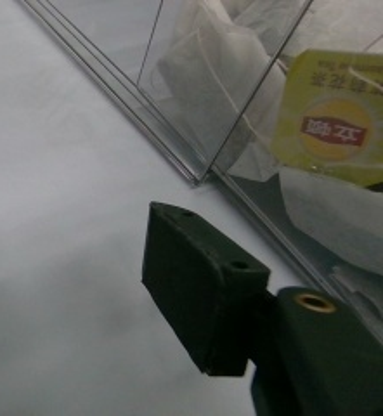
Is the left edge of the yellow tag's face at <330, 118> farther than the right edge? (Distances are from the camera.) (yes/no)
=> Yes.
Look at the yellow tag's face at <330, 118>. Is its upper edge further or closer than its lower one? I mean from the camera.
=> Closer.
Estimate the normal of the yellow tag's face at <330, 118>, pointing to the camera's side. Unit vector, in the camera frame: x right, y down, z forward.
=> [-0.67, 0.32, -0.67]
